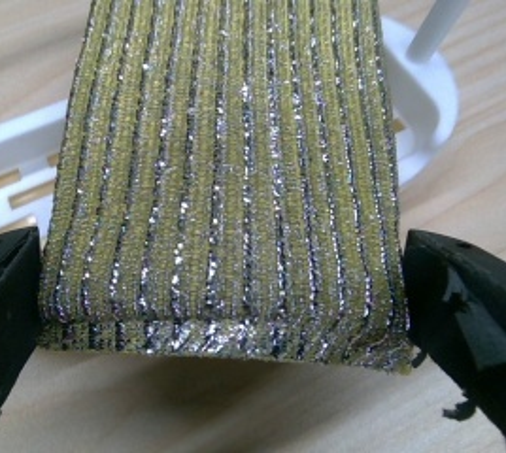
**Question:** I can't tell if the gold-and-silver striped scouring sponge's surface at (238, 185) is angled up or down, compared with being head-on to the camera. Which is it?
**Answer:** up

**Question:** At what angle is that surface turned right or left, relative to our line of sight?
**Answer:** right by 6°

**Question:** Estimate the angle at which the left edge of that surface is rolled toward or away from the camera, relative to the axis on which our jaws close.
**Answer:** away by 2°

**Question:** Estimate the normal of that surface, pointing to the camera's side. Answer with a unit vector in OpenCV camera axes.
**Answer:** [0.12, -0.32, -0.94]

